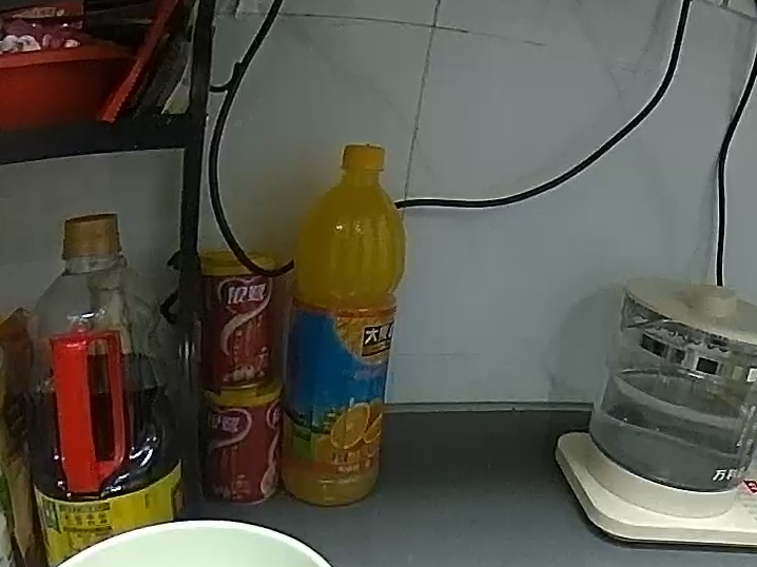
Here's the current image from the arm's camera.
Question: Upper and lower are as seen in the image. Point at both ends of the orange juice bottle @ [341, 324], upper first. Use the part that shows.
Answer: [364, 143] and [327, 507]

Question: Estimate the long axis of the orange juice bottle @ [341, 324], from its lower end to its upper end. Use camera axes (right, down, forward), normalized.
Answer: x=0.10, y=-0.98, z=-0.17

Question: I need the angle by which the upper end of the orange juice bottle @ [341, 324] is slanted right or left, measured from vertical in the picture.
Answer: 6 degrees right.

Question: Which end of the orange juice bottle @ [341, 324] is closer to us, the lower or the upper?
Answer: The upper end.

